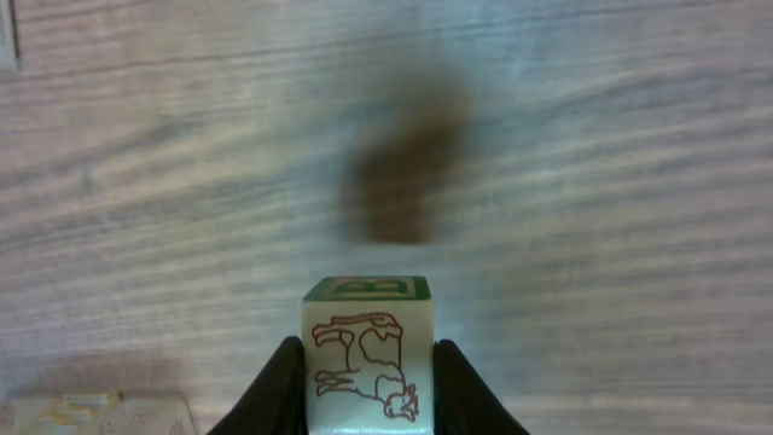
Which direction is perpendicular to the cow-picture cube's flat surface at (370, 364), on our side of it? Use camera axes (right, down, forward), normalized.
[0.03, -0.09, -1.00]
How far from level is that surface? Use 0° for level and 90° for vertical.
23°
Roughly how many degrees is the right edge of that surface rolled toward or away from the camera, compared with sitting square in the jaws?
away by 1°
